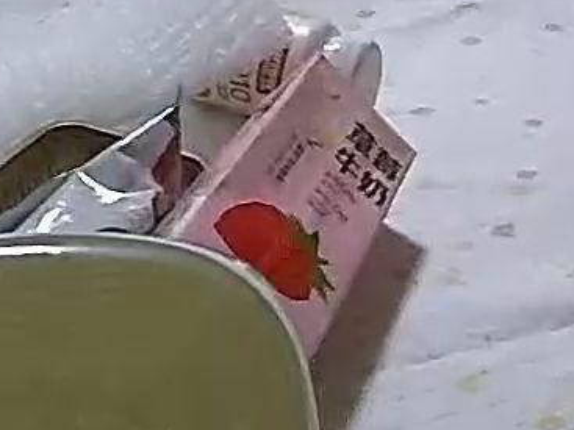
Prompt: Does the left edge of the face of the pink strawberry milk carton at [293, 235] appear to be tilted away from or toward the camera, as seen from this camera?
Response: Toward.

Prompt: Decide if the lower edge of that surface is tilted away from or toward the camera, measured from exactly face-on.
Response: Toward.

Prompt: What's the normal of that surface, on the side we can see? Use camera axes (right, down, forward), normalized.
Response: [0.63, -0.51, -0.59]

